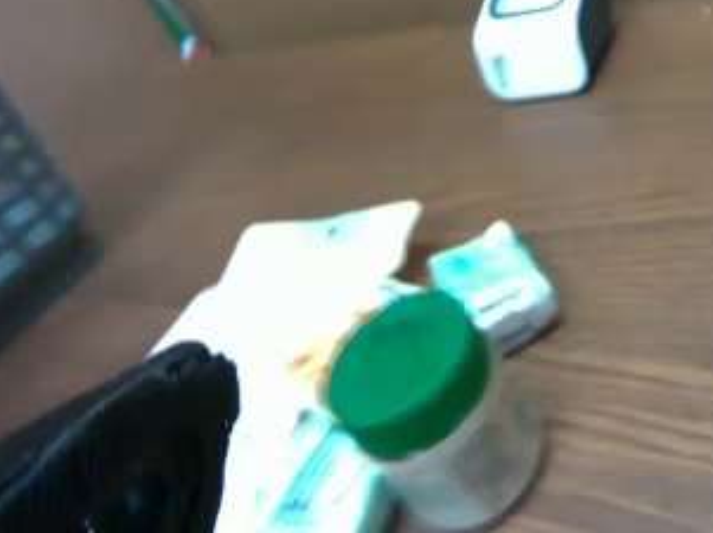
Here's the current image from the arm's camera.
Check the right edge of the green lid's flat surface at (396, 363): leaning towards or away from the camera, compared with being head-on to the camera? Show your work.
Normal (right, down, forward): x=-0.50, y=-0.69, z=-0.53
Result: Towards

